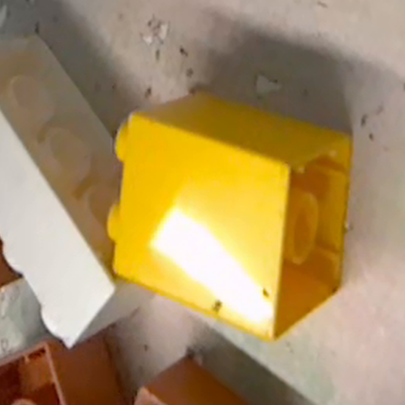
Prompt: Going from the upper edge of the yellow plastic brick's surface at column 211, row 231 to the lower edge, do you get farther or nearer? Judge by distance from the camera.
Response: farther

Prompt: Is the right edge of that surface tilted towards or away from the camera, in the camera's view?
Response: towards the camera

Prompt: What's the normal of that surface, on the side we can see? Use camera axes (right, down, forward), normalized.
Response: (-0.50, 0.23, -0.83)

